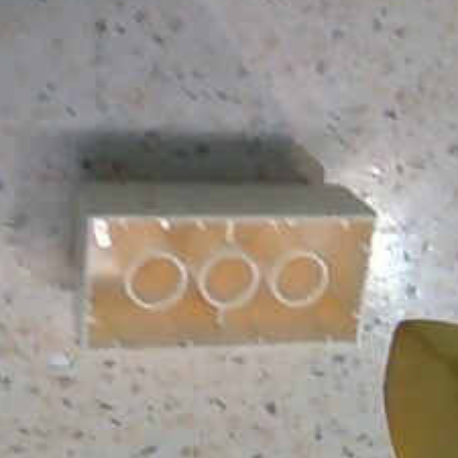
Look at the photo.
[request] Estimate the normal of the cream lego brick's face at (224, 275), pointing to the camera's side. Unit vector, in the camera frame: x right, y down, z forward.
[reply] [0.28, 0.39, -0.88]
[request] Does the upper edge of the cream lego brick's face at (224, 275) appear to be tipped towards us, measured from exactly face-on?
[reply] Yes.
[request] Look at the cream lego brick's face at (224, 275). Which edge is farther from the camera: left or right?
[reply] Right.
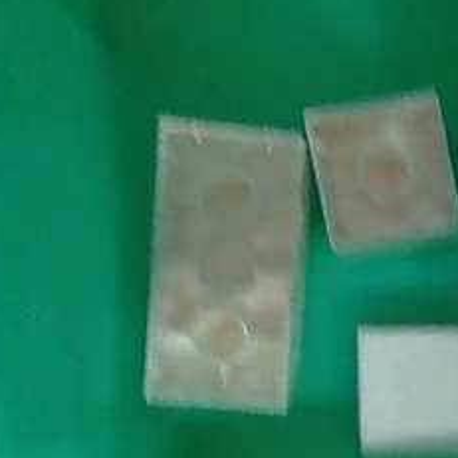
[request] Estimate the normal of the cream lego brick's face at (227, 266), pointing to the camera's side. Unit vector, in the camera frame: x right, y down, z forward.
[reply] [-0.19, -0.19, -0.96]
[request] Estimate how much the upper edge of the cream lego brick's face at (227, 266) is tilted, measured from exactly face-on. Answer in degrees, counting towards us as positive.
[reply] -8
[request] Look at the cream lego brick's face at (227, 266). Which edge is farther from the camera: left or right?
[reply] Left.
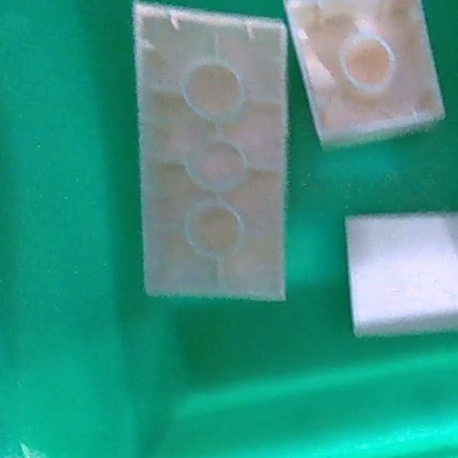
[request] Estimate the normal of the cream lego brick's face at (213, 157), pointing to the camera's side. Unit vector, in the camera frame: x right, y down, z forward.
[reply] [-0.13, -0.04, -0.99]
